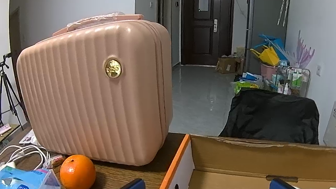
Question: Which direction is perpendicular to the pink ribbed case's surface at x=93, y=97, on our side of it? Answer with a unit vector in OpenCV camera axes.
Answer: [-0.25, 0.34, -0.91]

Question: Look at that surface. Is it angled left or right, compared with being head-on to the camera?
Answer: Left.

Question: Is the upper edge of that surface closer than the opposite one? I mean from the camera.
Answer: Yes.

